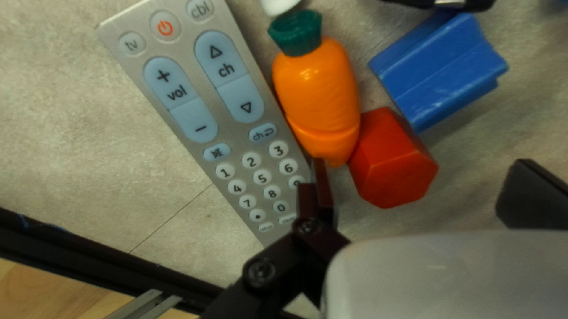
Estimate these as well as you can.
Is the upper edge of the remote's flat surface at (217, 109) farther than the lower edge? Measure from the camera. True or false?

False.

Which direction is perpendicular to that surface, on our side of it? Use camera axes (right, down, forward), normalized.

[0.11, 0.59, -0.80]

